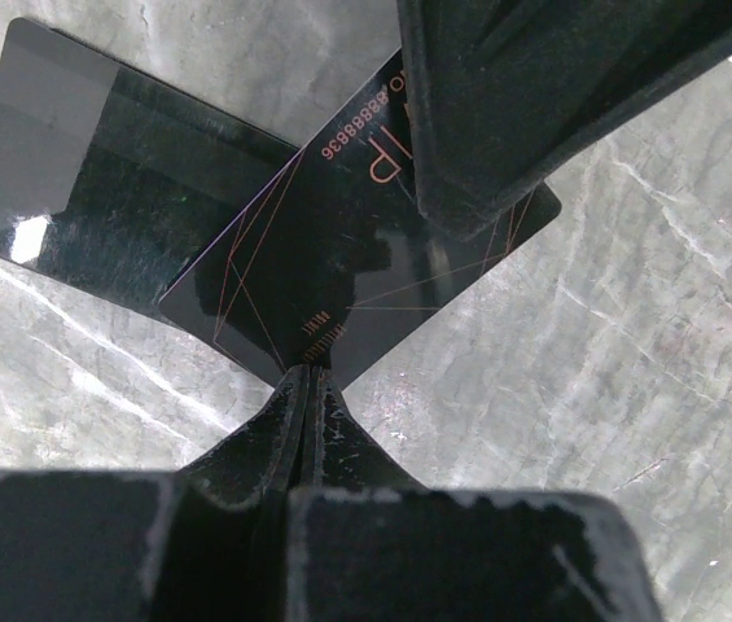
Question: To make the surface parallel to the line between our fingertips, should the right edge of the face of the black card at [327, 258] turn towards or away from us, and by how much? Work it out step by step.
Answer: Normal (right, down, forward): x=0.08, y=0.40, z=-0.91
Line between the fingertips: x=1.00, y=0.01, z=0.05
Result: turn it towards us by 2°

